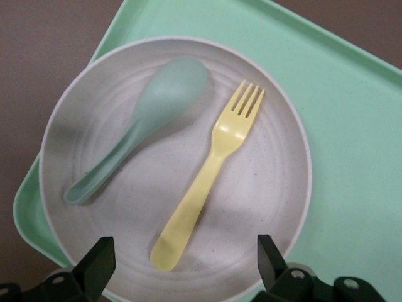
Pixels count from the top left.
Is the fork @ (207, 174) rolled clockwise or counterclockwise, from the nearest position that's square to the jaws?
CW
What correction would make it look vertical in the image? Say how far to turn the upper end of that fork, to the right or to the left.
Turn it left by 27°
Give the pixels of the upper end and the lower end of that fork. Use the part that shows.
(253, 84) and (158, 269)
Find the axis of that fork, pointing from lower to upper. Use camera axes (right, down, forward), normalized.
x=0.46, y=-0.89, z=-0.03
